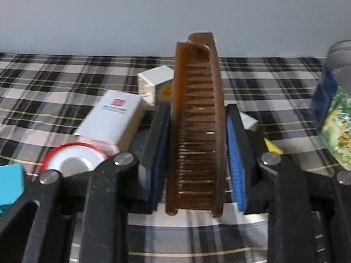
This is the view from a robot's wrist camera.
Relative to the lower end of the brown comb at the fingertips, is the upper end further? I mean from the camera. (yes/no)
Yes
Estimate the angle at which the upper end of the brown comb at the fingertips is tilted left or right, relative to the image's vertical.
Right by 1 deg
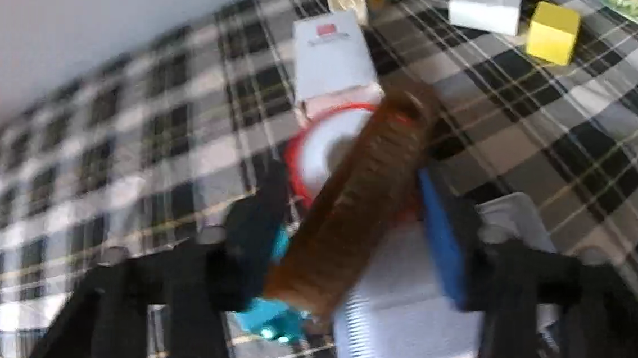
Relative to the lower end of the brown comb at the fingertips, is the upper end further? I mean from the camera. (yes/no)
Yes
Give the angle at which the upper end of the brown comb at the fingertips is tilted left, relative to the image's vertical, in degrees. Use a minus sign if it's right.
-31
